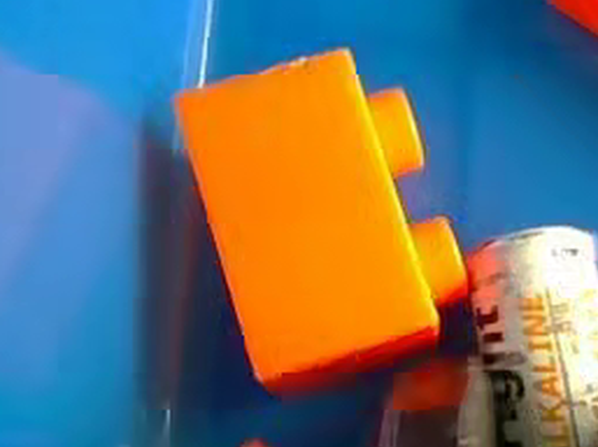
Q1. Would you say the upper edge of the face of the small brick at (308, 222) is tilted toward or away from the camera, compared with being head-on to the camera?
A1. Away from the camera

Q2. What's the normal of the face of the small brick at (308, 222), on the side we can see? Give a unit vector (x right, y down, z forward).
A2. (-0.11, -0.28, -0.95)

